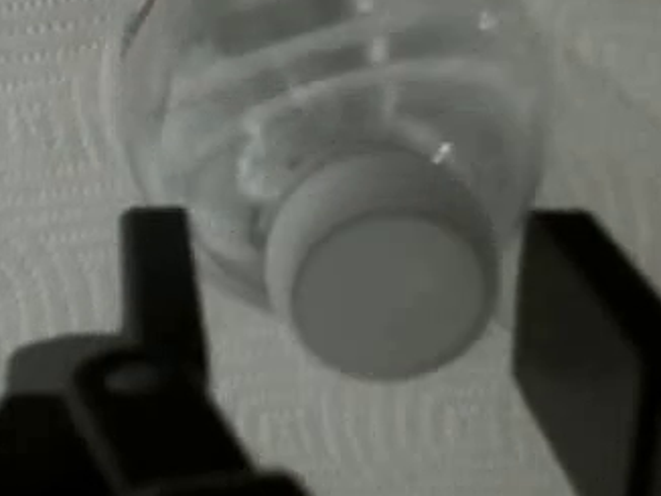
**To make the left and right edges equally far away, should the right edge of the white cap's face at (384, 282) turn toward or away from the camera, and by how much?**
Turn it 11 degrees toward the camera.

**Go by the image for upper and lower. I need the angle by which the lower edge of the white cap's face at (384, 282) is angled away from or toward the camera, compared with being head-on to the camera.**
29 degrees away.

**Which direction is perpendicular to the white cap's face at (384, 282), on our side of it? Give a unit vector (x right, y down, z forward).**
(0.13, 0.45, -0.88)

